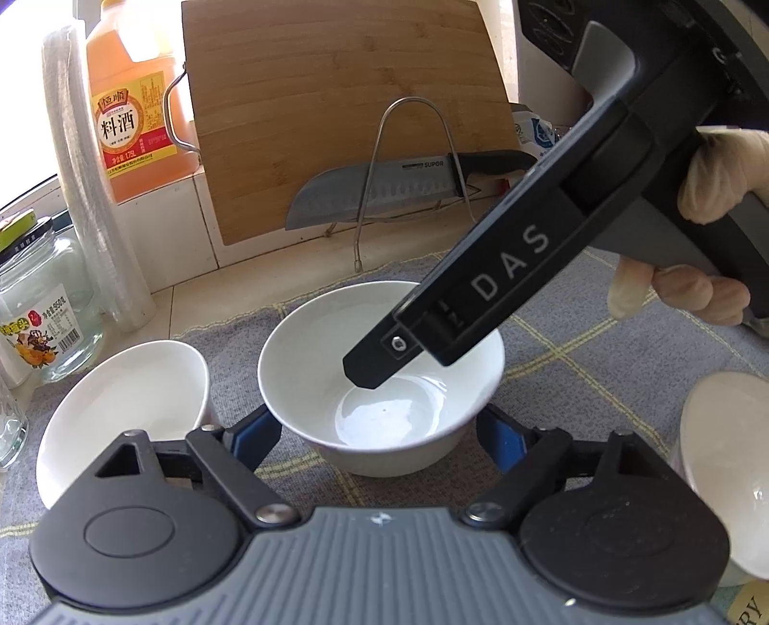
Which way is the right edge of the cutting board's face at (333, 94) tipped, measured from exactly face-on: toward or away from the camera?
Away.
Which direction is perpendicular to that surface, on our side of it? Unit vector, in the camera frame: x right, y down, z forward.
[0.45, 0.18, -0.88]
